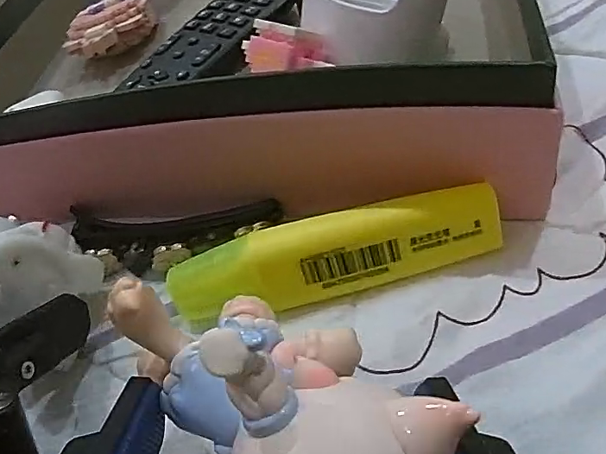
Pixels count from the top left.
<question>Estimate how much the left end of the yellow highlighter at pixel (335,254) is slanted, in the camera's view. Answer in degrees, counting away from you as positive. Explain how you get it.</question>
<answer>Ends: left (168,291); right (500,217)
Axis, right to left (right, down, forward): [-0.97, 0.22, 0.11]
Result: 4</answer>
